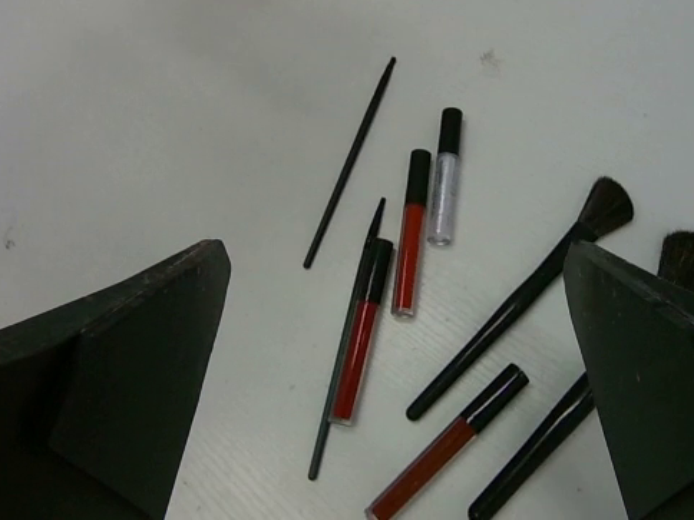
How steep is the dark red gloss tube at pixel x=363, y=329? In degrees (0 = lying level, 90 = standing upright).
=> 1°
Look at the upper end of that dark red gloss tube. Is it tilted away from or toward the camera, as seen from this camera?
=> away
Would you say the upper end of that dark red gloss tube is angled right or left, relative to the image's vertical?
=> right
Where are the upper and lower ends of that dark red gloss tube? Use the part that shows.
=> x=386, y=240 and x=339, y=424
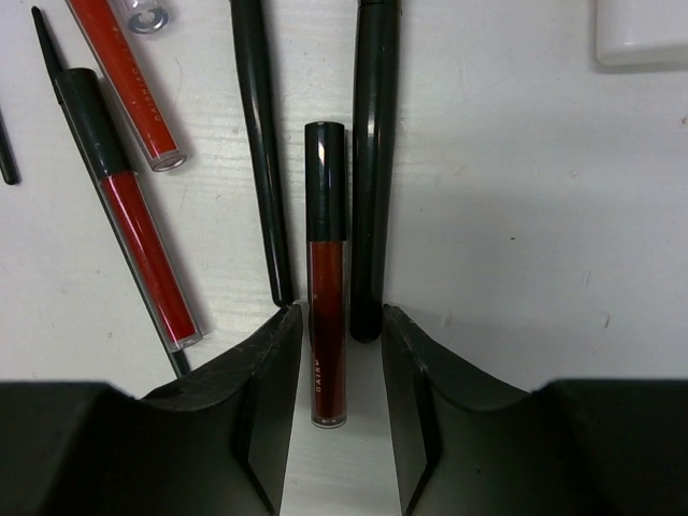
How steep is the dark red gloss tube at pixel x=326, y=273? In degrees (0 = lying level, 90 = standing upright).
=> 1°
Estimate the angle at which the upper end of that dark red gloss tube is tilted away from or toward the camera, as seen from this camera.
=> 12° toward
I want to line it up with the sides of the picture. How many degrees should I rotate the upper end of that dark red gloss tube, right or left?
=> 0°
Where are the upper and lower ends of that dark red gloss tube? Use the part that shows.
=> x=326, y=123 and x=327, y=427
